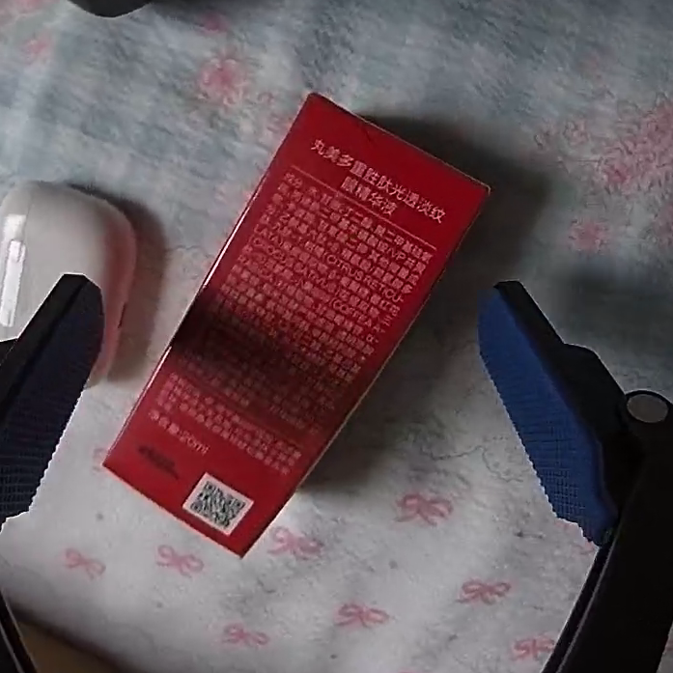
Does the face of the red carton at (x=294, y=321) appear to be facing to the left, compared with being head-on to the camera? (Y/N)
Y
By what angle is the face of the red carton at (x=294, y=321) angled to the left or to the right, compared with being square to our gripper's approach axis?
10° to the left.
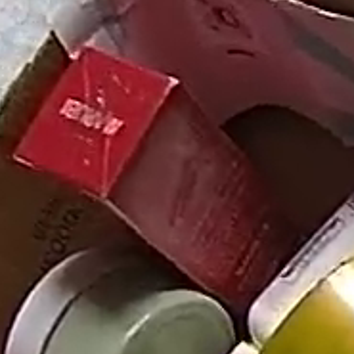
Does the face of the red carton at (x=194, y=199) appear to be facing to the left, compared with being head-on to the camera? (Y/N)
N
